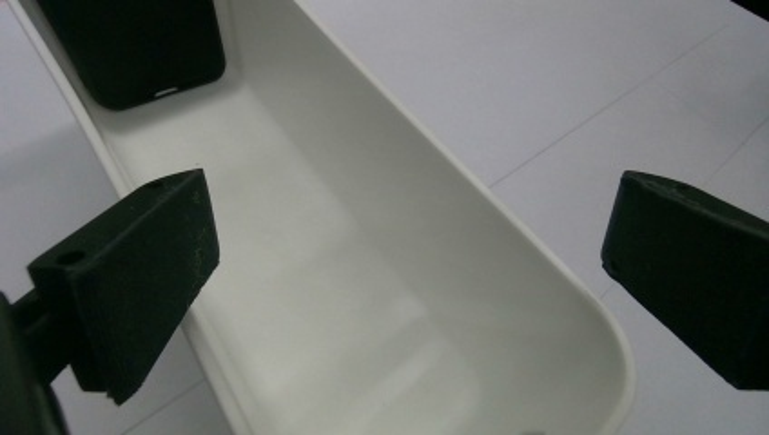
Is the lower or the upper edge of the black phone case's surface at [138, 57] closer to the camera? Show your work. Normal (right, down, forward): (0.63, 0.66, -0.40)
Result: upper
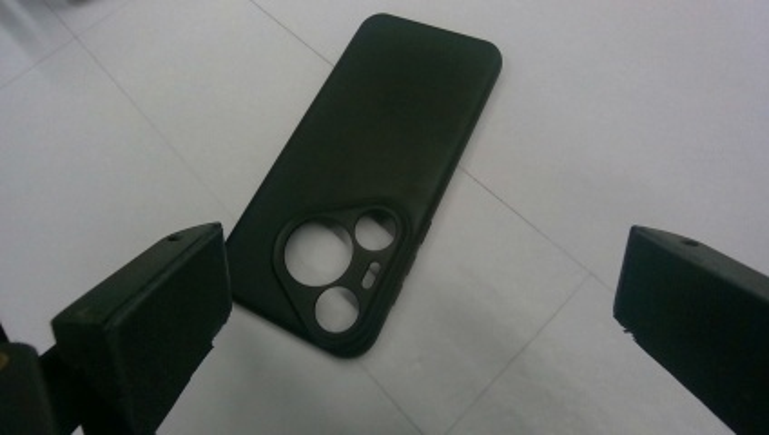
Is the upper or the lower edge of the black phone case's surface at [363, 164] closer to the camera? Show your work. Normal (right, down, forward): (-0.09, -0.36, -0.93)
Result: lower
